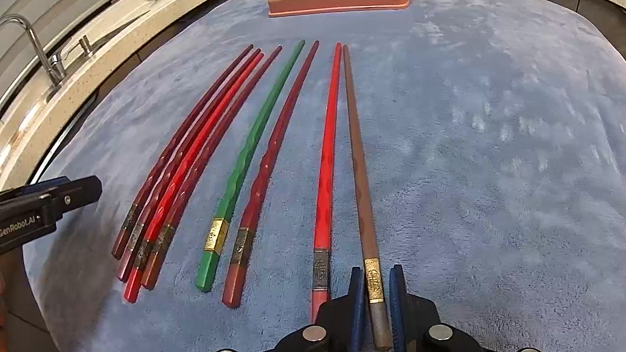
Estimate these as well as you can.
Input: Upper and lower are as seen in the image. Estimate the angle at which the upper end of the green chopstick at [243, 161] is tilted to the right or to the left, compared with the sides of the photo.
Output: 22° right
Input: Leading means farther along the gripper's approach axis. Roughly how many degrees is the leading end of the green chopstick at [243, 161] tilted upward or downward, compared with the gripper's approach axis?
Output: 42° up
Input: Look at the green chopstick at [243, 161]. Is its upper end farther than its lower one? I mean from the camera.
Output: Yes
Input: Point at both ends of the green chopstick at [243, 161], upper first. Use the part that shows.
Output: [303, 40] and [202, 291]
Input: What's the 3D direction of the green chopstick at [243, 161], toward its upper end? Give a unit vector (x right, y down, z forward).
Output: (0.17, -0.78, 0.60)
